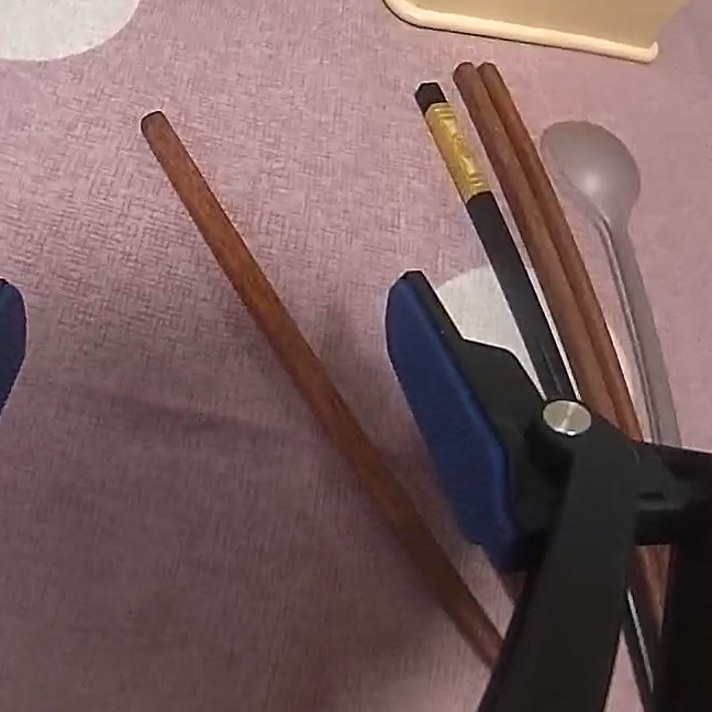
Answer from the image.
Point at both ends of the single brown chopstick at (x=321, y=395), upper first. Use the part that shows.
(x=146, y=114) and (x=500, y=662)
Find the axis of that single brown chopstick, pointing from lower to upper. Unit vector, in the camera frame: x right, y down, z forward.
[-0.55, -0.83, 0.05]
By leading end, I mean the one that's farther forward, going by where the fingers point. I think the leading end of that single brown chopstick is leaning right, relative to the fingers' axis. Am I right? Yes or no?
No.
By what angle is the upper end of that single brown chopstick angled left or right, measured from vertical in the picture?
33 deg left.
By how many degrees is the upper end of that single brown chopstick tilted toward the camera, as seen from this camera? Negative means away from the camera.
-2
